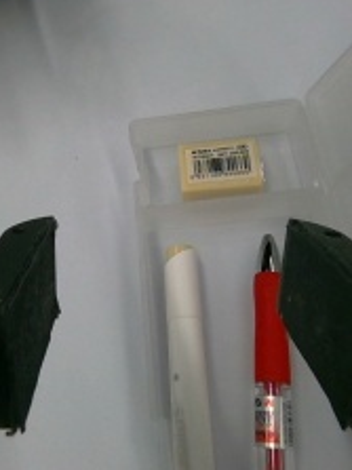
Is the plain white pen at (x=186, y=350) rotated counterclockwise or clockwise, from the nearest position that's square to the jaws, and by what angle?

2 deg CCW

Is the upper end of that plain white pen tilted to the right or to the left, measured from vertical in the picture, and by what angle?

4 deg left

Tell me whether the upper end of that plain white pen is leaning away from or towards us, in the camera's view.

away

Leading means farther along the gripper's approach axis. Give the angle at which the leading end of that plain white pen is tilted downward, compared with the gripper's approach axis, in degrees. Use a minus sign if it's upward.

-47

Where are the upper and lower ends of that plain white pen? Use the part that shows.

(x=178, y=245) and (x=195, y=469)

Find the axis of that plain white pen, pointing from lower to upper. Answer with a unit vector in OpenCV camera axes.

x=-0.07, y=-0.92, z=0.39

